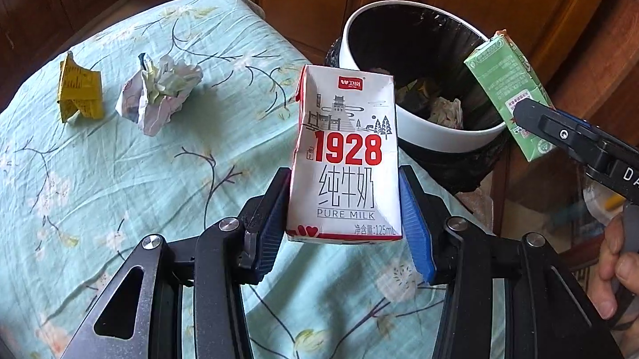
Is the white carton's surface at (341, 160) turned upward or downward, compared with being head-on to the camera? upward
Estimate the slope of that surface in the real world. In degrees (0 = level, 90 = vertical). 7 degrees
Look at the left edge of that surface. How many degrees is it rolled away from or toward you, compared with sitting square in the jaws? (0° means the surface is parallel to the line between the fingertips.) 7 degrees toward me
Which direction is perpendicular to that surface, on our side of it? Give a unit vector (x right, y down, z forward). x=0.07, y=-0.29, z=-0.95
